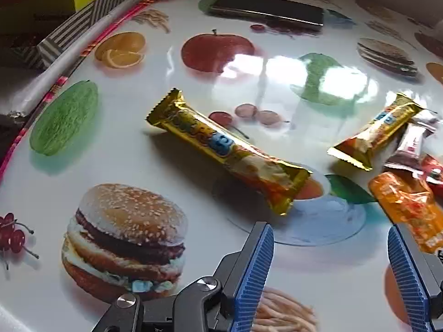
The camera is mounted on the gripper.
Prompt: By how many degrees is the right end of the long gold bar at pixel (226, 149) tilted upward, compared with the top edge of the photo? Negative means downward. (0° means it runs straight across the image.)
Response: -34

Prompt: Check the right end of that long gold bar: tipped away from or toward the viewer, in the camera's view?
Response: toward

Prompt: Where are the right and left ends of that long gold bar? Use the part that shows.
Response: (298, 196) and (156, 100)

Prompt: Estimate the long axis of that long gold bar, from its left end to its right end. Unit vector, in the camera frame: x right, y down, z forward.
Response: (0.78, 0.52, -0.34)

